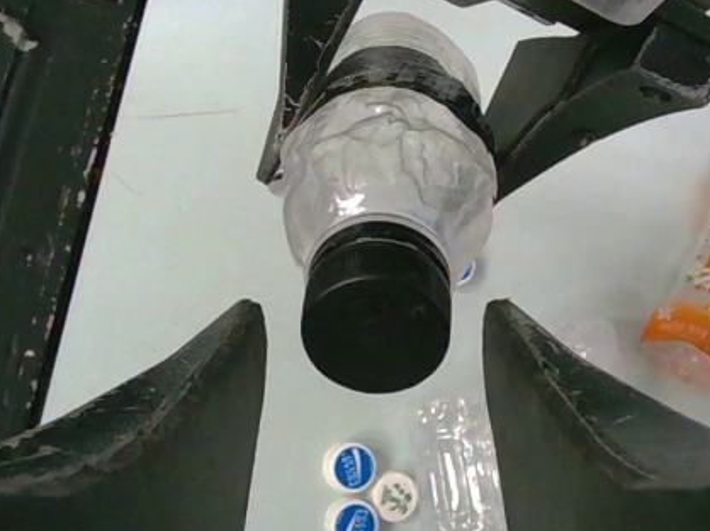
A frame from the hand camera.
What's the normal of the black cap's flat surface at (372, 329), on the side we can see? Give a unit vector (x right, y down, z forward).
[-0.05, 0.50, -0.87]

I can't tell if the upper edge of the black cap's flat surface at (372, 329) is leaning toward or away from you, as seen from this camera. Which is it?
toward

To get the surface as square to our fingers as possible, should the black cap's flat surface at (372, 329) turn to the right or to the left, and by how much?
turn it 1° right

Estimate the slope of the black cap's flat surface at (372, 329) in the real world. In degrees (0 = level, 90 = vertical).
45°

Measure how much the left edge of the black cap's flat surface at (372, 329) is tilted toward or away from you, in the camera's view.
2° away

